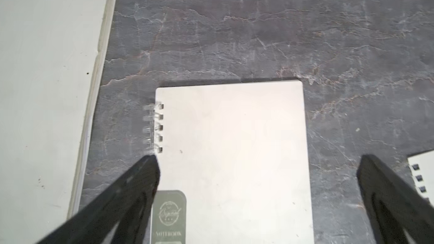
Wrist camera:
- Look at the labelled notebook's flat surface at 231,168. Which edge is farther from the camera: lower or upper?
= The lower edge
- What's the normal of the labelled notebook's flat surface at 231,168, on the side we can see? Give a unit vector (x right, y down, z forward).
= (-0.18, 0.16, -0.97)
